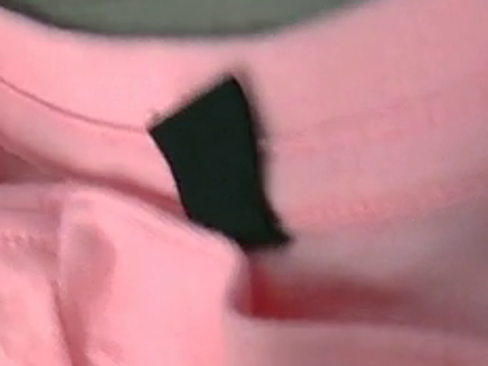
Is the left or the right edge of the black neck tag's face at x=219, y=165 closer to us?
Right.
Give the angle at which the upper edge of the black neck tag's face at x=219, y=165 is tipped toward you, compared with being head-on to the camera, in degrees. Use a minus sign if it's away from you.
7
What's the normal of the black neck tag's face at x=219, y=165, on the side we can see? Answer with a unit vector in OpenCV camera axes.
(-0.65, 0.10, -0.75)
